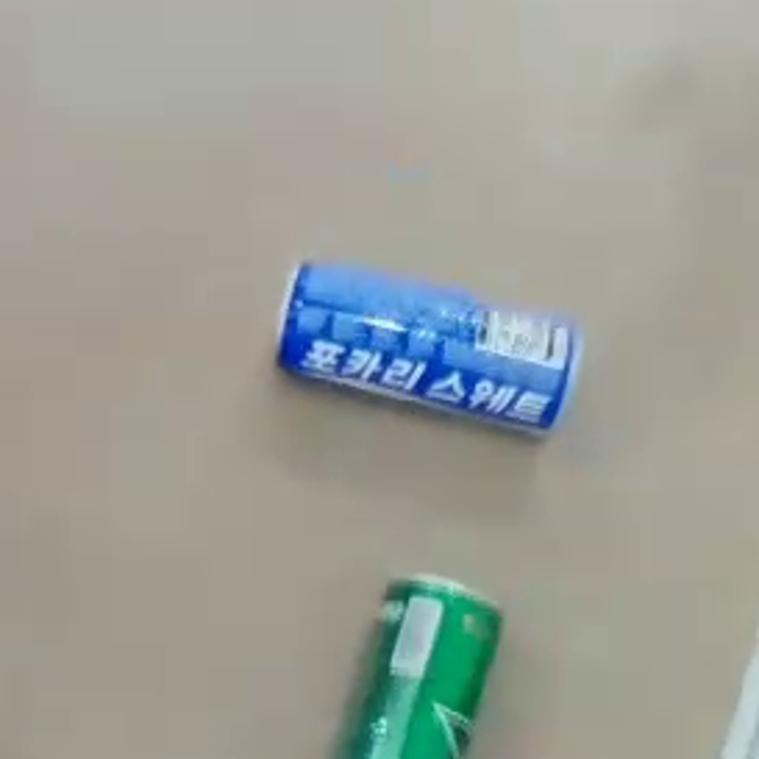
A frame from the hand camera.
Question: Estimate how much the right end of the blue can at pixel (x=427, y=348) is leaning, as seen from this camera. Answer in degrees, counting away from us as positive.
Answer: 4

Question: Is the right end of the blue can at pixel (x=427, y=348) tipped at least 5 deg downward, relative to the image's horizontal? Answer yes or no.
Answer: yes

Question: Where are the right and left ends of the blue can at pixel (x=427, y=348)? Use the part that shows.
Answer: (x=571, y=389) and (x=282, y=312)

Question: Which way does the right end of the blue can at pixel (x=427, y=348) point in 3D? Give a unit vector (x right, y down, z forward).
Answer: (0.97, 0.25, 0.03)

